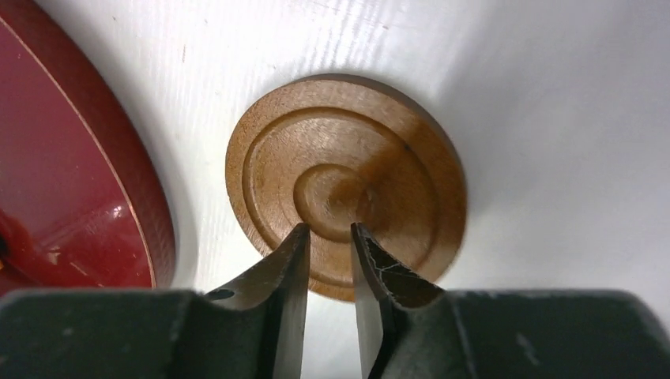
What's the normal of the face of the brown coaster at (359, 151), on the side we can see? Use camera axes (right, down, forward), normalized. (-0.35, 0.47, -0.81)
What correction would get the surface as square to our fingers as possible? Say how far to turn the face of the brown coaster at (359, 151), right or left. Turn it right by 22 degrees
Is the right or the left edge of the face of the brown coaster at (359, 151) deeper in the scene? The left edge
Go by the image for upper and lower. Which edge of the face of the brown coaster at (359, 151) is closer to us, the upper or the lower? The upper edge
